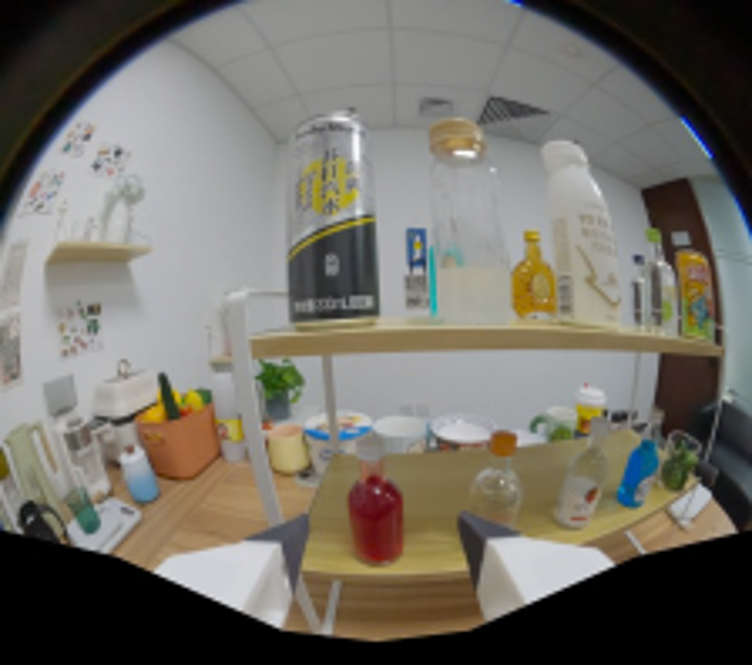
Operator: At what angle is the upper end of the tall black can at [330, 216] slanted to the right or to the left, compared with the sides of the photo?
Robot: Left by 2°
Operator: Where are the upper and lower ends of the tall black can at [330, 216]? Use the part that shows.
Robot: [328, 112] and [337, 326]
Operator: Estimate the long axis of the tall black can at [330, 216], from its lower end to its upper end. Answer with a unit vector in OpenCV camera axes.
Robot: x=-0.06, y=-1.00, z=-0.07
